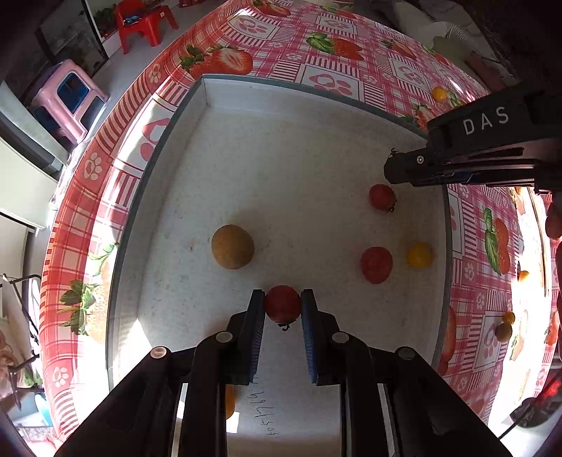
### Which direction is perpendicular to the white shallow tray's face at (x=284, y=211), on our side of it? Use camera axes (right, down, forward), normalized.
x=0.10, y=-0.26, z=-0.96

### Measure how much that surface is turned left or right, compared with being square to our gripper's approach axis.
6 deg right

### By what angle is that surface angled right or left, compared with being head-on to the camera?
7 deg right

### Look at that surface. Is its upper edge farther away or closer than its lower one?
farther away

